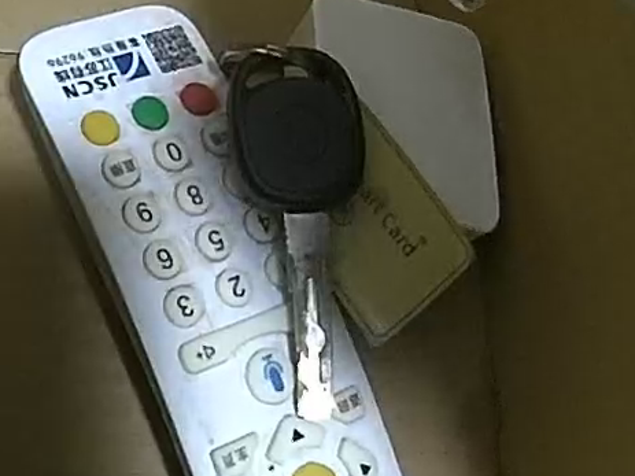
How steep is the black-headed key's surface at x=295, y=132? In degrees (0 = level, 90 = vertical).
21 degrees
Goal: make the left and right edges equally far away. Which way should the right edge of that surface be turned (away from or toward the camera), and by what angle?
Turn it toward the camera by 14 degrees
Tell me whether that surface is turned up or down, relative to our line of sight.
Up
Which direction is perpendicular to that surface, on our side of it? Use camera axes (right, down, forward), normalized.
(0.27, -0.08, -0.96)
